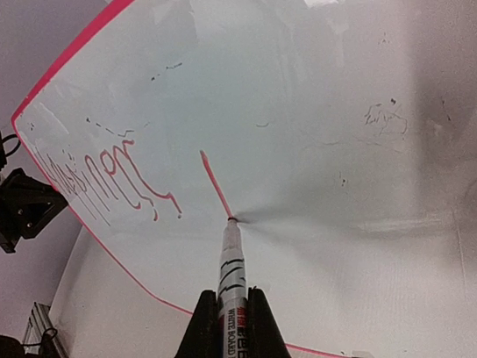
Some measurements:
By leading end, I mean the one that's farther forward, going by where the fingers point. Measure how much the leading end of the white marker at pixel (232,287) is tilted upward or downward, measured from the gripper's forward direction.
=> Down by 15 degrees
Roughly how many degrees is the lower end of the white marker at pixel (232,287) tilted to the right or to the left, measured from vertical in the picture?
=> Right by 1 degree
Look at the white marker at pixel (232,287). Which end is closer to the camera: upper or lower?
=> Lower
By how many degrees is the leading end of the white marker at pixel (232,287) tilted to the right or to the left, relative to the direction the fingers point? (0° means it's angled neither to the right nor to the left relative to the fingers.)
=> Left by 1 degree
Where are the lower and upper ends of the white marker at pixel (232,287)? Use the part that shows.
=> (233,357) and (231,218)
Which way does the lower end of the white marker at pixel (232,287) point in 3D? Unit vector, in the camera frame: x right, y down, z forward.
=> x=0.03, y=0.29, z=-0.96
